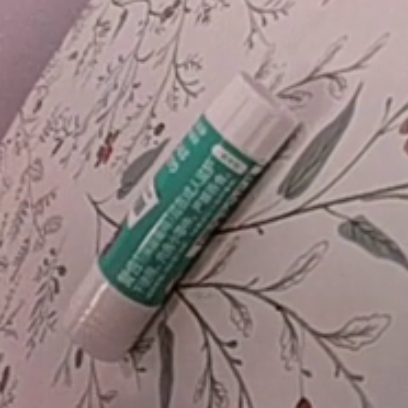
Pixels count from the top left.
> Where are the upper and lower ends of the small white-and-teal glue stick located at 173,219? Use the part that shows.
269,92 and 88,353
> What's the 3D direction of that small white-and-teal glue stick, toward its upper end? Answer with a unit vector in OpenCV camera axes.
(0.58, -0.77, -0.27)
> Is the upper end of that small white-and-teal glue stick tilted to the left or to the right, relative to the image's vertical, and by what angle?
Right by 35 degrees.
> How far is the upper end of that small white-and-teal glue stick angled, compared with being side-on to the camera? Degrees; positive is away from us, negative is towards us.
-18
